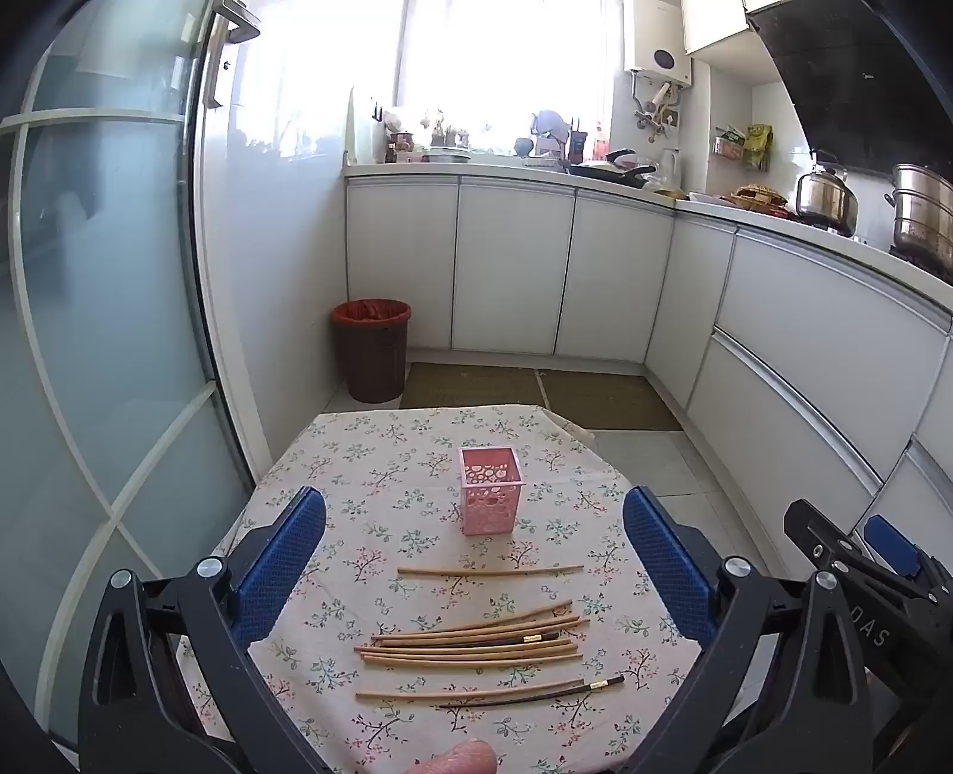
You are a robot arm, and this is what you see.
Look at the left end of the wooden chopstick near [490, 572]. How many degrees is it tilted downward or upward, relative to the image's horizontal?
downward by 1°
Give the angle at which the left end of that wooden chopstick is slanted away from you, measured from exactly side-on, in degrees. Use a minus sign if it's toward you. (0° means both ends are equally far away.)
-6
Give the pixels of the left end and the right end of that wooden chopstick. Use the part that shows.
[397, 569] and [583, 567]
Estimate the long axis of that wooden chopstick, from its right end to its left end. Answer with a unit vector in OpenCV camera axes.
[-1.00, -0.03, -0.05]
